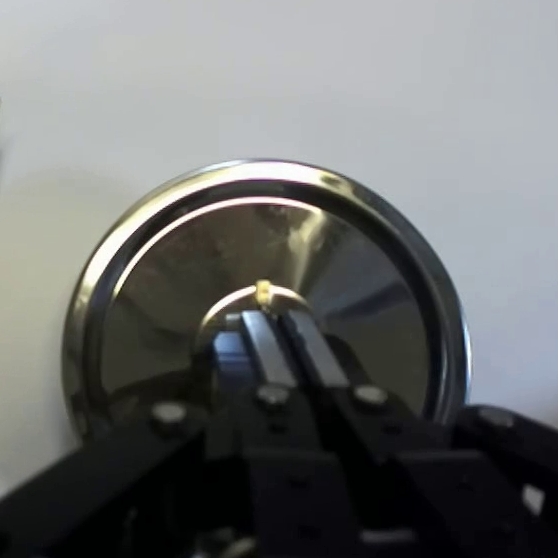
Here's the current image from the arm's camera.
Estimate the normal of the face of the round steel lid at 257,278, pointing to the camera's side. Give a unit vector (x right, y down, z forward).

[0.18, 0.03, -0.98]

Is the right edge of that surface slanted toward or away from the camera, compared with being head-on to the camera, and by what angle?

away by 9°

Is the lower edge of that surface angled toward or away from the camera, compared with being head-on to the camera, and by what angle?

away by 2°

